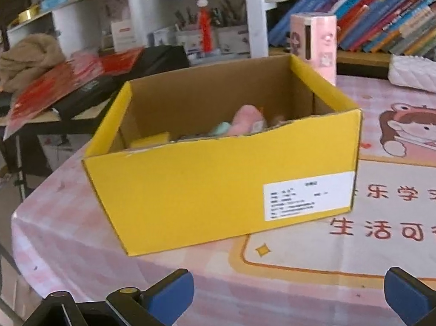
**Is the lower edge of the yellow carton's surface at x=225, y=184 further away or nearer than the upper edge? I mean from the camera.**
further away

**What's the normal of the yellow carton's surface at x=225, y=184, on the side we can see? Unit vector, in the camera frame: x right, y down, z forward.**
[0.10, 0.53, -0.84]

